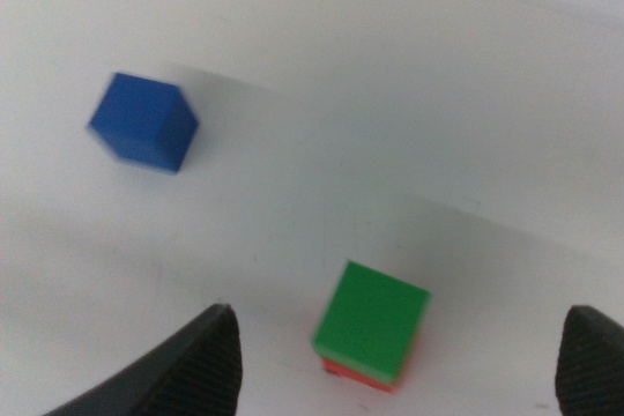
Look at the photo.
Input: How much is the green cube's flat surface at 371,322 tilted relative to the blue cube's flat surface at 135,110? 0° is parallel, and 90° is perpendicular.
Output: 8 degrees
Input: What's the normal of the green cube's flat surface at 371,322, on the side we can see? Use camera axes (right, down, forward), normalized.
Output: x=-0.07, y=-0.33, z=-0.94
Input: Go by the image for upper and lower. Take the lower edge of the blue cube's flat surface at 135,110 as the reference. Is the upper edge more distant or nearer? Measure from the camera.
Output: More distant
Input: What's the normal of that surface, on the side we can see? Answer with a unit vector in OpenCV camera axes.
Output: x=0.04, y=-0.25, z=-0.97
